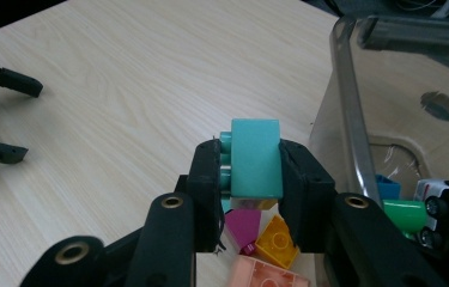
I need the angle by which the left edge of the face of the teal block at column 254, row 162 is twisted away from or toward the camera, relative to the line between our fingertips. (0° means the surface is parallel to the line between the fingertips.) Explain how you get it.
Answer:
Normal (right, down, forward): (0.01, -0.48, -0.88)
Line between the fingertips: (1.00, 0.01, 0.00)
Result: 0 degrees
